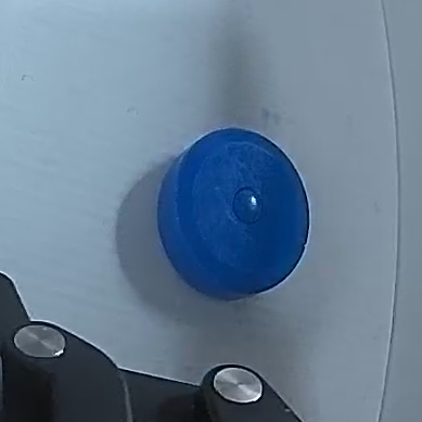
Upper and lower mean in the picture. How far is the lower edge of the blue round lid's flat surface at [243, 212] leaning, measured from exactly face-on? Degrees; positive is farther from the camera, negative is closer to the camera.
-20
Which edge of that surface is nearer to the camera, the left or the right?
the left edge
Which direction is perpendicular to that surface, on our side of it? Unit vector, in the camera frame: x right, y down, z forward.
x=0.48, y=-0.29, z=-0.83
